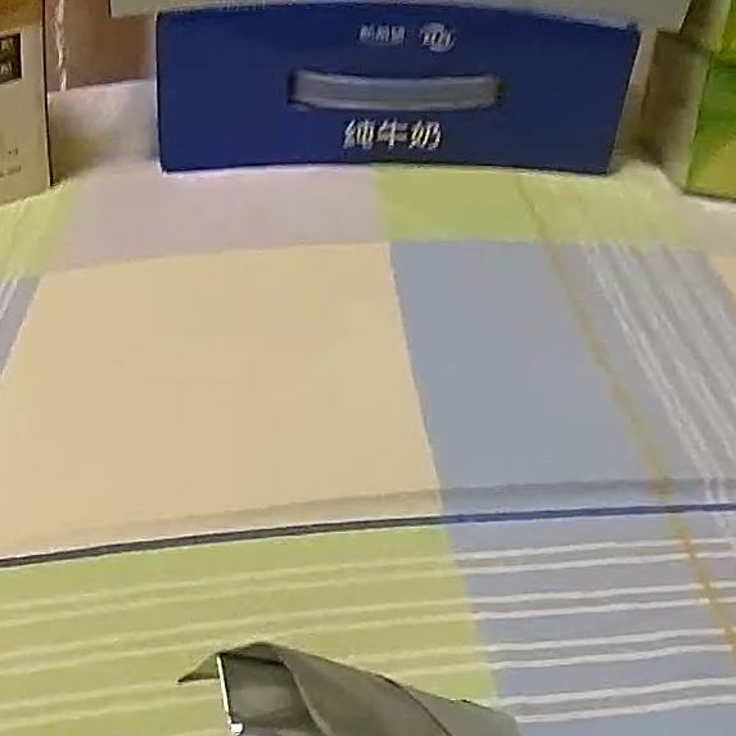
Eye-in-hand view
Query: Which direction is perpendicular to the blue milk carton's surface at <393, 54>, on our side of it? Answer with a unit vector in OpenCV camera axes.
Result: [0.09, 0.52, -0.85]
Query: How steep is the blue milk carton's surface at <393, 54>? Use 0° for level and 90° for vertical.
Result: 88°.
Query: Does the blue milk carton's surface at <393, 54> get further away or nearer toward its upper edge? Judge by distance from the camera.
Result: Nearer.
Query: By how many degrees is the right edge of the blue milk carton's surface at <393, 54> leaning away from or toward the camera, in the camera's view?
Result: Away by 5°.
